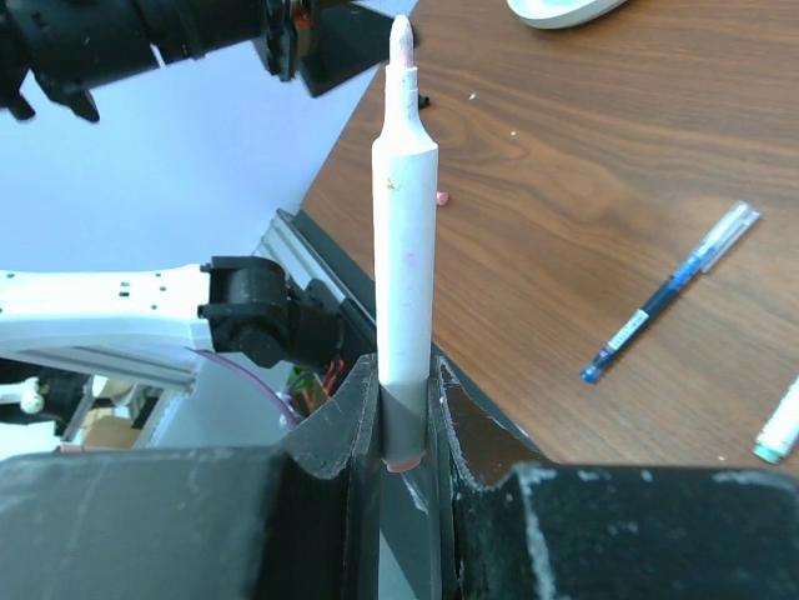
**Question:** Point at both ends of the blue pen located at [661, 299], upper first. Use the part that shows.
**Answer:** [752, 207] and [583, 379]

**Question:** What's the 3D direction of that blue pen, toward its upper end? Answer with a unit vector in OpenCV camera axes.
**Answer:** (0.60, -0.75, -0.27)

